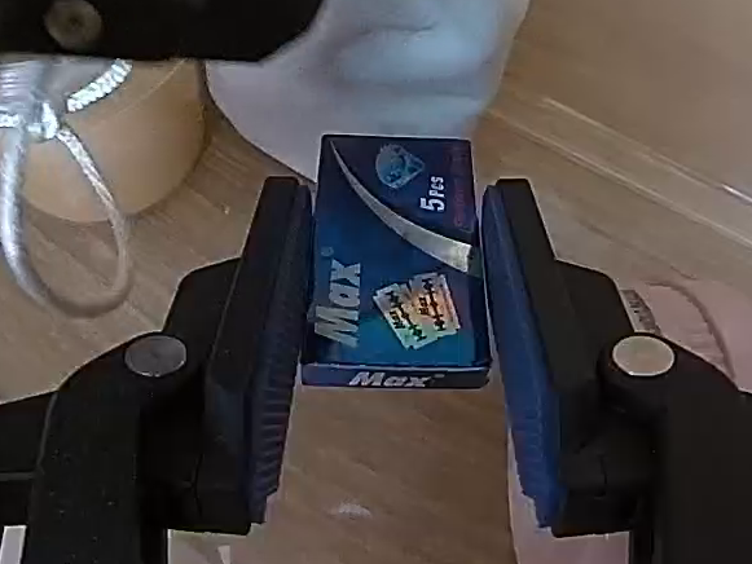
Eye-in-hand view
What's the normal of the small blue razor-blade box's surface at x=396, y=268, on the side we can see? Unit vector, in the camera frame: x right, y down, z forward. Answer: [-0.03, -0.38, -0.93]
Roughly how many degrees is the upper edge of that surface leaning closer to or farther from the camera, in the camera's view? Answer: Farther by 23°
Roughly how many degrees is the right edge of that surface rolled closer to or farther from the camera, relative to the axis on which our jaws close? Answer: Closer by 1°
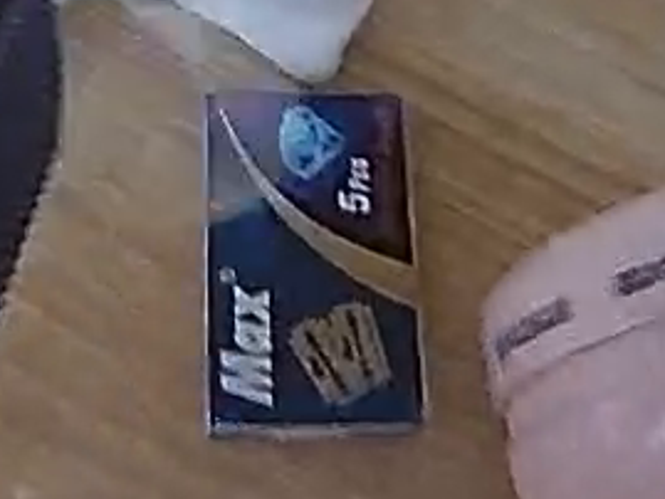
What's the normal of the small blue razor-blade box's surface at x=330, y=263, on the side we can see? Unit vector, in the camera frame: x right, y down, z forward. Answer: [0.07, -0.34, -0.94]
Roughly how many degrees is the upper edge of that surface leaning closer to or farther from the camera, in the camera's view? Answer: Farther by 20°
